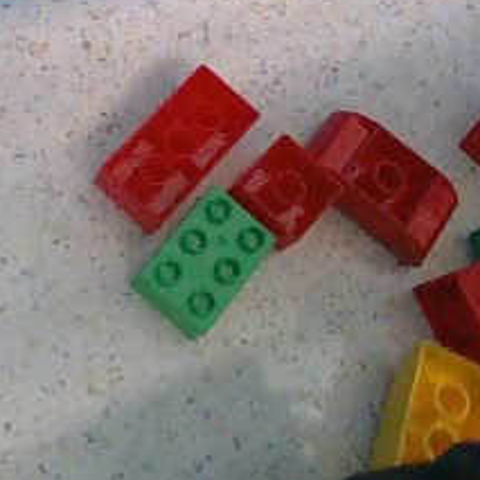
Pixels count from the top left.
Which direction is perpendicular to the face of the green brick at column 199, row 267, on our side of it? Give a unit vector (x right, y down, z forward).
x=0.30, y=-0.20, z=-0.93
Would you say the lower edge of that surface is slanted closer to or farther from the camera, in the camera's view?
Closer to the camera.
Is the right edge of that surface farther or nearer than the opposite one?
Farther.
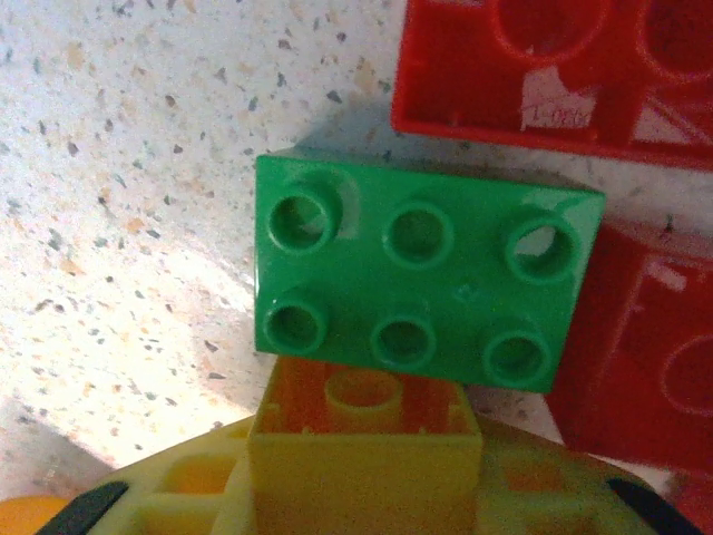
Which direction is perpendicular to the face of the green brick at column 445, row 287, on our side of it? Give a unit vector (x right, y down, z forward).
x=-0.13, y=0.30, z=-0.94
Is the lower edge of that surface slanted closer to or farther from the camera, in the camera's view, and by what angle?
20 deg farther from the camera.
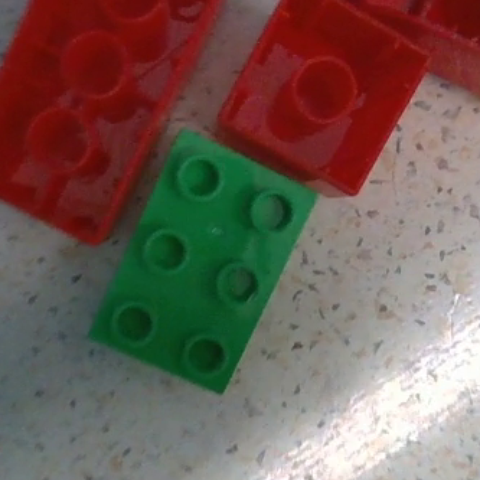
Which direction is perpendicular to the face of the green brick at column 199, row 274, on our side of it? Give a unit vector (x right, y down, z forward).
x=0.12, y=0.04, z=-0.99
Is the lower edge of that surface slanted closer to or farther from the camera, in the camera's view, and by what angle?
6 deg farther from the camera.
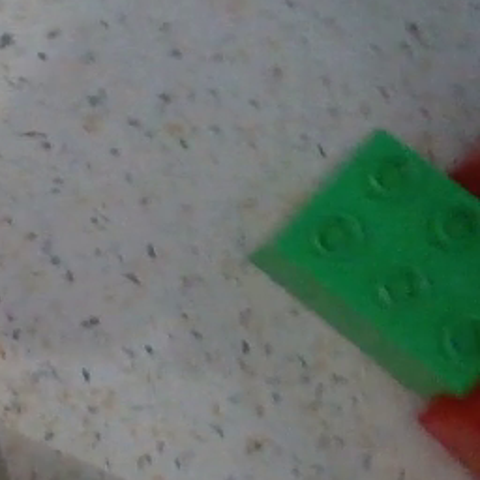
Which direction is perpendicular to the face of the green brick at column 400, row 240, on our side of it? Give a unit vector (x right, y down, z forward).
x=0.26, y=-0.18, z=-0.95
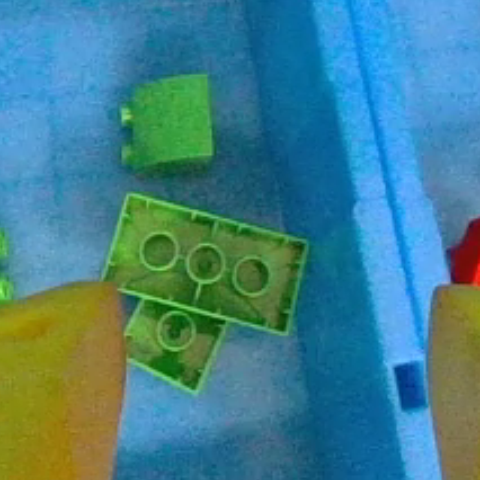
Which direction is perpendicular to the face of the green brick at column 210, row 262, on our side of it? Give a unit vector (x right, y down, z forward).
x=-0.05, y=0.00, z=-1.00
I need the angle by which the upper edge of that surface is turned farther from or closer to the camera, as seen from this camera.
1 deg closer to the camera.
